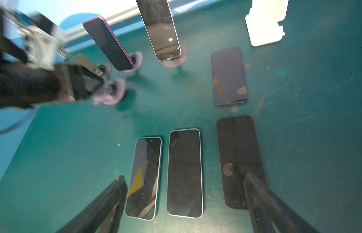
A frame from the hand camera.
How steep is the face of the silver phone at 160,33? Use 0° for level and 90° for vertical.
62 degrees
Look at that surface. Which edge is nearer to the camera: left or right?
right
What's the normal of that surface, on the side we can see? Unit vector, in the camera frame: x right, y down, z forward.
(-0.16, 0.65, -0.75)
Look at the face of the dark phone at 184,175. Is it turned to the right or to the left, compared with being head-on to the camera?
left
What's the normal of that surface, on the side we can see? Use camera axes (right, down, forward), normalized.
(-0.36, -0.34, -0.87)
